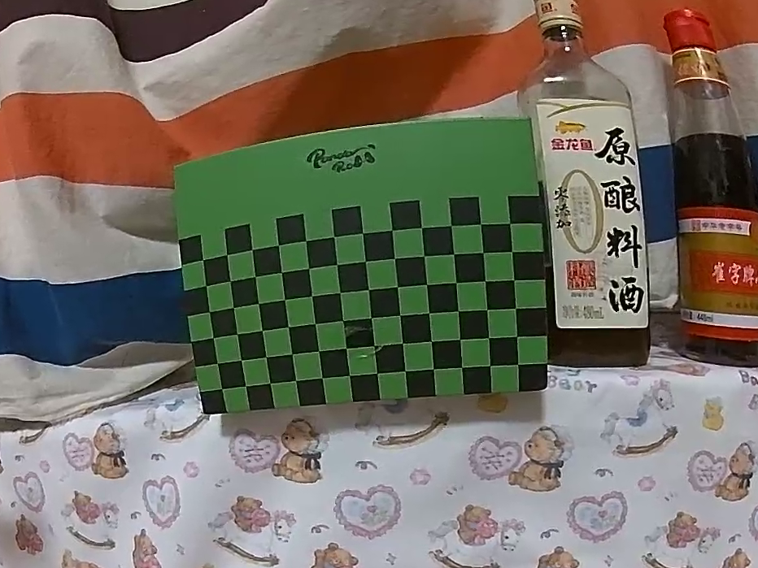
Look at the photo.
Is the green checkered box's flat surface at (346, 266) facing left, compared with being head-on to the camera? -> Yes.
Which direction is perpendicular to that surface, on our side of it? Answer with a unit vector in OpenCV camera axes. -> x=-0.10, y=0.03, z=-0.99
